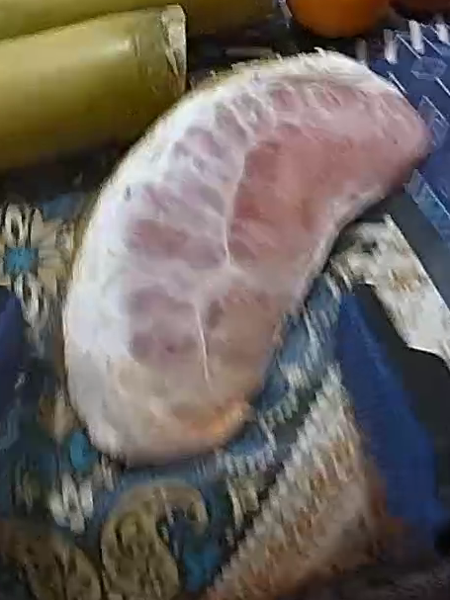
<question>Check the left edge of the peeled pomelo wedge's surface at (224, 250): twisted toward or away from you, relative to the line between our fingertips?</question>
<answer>Toward.</answer>
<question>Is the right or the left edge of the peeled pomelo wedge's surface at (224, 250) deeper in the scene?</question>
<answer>Right.</answer>
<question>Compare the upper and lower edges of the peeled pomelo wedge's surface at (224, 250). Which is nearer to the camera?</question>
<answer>Lower.</answer>
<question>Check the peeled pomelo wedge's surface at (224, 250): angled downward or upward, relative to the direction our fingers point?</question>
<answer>Up.</answer>
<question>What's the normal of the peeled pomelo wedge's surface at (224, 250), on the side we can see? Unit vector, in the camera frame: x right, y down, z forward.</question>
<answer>x=0.27, y=-0.18, z=-0.95</answer>
